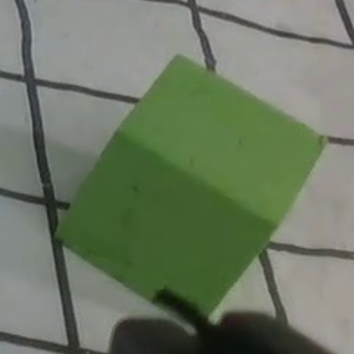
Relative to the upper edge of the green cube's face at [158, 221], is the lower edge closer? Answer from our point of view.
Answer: Nope.
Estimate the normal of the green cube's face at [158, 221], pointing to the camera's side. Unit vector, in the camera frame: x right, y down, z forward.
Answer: x=-0.33, y=0.52, z=-0.79
